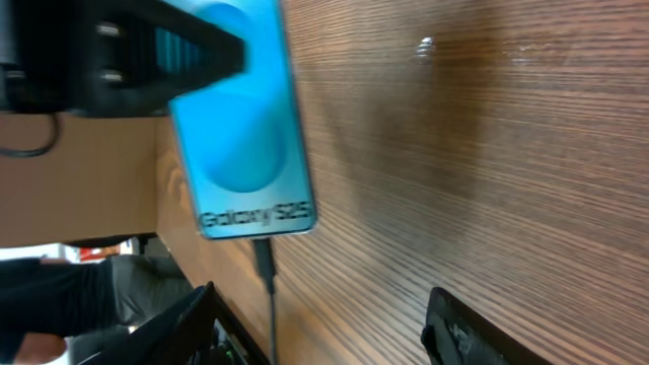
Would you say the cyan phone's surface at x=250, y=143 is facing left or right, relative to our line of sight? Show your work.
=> Normal (right, down, forward): [-0.19, 0.24, -0.95]
Result: left
